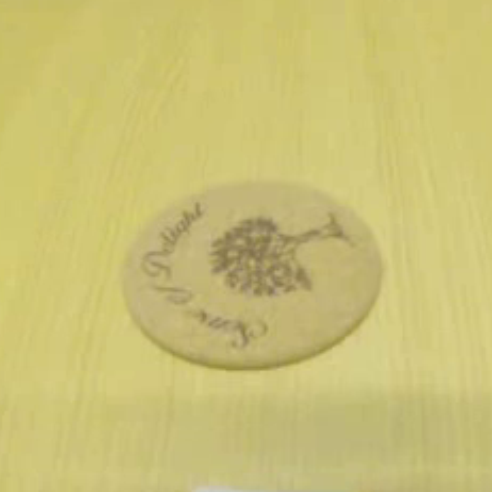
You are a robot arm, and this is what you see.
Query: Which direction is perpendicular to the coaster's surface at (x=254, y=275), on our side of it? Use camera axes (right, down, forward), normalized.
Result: [-0.09, -0.69, -0.71]
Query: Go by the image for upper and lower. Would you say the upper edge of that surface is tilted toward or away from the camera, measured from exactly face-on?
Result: away
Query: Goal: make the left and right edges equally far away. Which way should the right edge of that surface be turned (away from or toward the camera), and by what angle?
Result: turn it 6 degrees away from the camera
